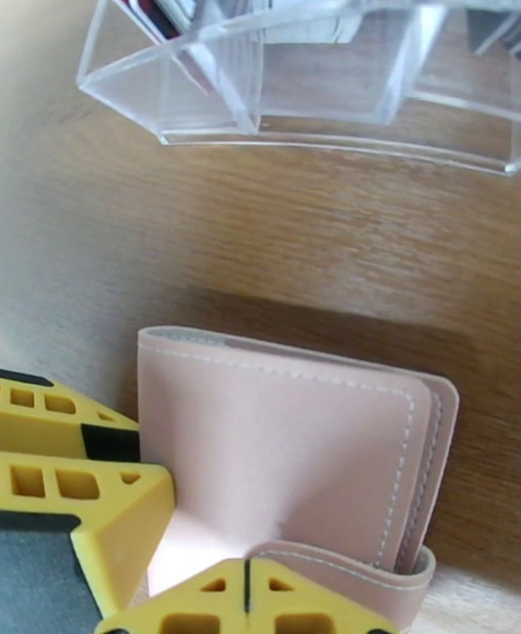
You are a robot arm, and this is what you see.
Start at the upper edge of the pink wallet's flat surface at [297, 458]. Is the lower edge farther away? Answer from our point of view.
yes
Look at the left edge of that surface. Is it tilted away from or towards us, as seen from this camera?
away
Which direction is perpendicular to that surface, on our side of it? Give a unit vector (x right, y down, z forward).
x=-0.46, y=0.07, z=-0.88
